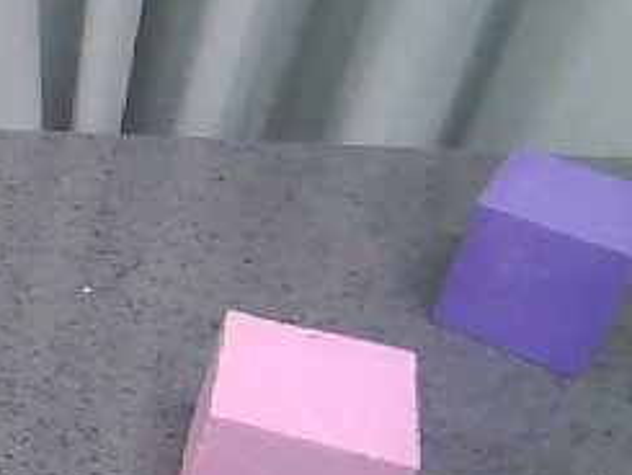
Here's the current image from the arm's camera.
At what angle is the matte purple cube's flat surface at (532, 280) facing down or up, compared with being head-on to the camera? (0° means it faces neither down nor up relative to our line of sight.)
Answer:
27 degrees down
